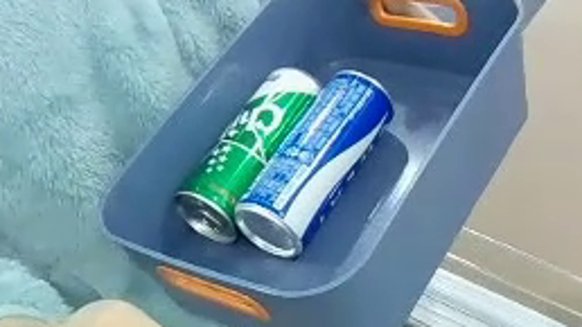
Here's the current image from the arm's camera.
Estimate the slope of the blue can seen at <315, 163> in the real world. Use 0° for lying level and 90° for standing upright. 3 degrees
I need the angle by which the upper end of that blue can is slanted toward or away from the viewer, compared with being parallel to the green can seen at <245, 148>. 0 degrees
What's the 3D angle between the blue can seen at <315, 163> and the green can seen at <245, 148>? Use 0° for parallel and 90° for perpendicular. 0 degrees
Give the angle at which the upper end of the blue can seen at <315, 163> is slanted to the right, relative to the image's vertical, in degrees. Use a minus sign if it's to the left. 34
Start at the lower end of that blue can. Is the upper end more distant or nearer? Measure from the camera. more distant
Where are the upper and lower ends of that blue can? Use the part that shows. <373, 80> and <258, 247>
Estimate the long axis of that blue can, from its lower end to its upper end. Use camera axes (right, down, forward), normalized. x=0.50, y=-0.74, z=0.45
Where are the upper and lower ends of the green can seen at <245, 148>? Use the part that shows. <303, 71> and <189, 227>
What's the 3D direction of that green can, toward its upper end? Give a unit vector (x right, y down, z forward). x=0.51, y=-0.74, z=0.45
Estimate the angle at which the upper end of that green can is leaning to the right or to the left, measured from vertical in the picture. to the right by 36 degrees
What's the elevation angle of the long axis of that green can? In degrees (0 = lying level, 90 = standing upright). 3 degrees
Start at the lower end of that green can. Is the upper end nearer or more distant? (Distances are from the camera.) more distant
